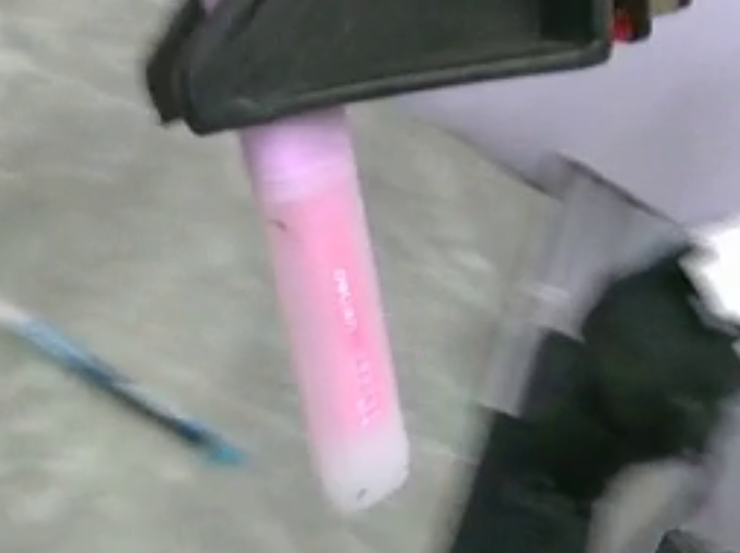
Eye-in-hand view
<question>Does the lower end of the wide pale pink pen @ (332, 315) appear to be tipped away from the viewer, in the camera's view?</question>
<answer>Yes.</answer>
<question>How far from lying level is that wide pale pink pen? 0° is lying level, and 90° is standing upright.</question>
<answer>46 degrees.</answer>
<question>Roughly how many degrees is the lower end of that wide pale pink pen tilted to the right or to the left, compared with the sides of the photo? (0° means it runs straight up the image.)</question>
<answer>12 degrees to the right.</answer>
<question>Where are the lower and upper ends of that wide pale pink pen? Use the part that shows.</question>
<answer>(372, 508) and (292, 116)</answer>
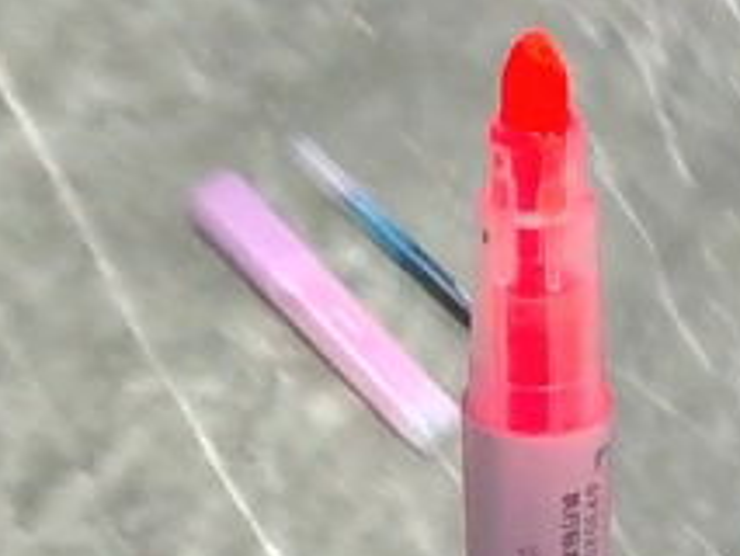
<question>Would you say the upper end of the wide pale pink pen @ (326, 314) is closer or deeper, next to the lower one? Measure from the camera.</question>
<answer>Deeper.</answer>
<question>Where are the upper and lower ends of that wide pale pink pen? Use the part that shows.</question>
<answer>(200, 184) and (445, 437)</answer>
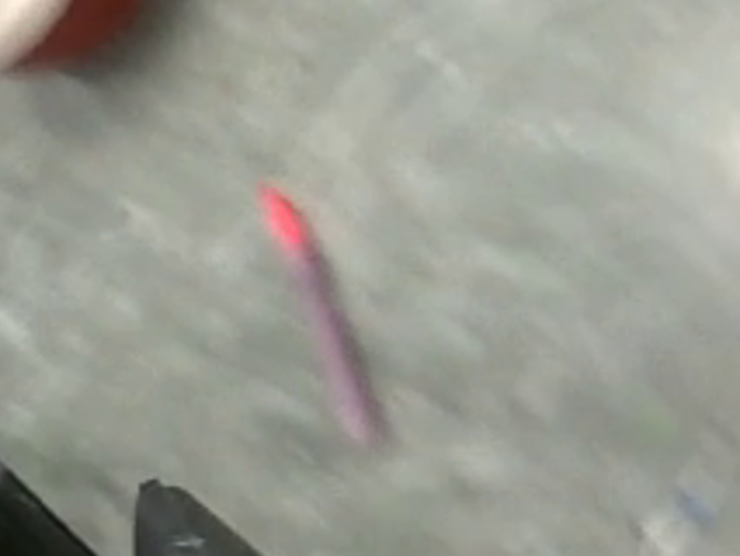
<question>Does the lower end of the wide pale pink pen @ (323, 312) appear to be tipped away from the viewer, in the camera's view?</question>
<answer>No.</answer>
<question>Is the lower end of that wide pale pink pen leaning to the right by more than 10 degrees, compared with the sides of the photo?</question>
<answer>Yes.</answer>
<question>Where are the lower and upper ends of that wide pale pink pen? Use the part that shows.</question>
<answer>(371, 444) and (276, 181)</answer>
